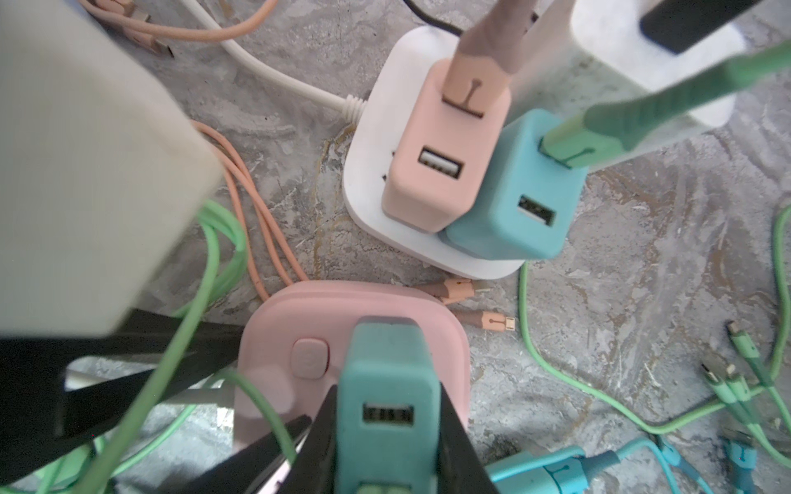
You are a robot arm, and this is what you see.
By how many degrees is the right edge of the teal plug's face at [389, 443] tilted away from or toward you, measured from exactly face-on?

Away by 1 deg

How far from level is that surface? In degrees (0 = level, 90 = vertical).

8 deg

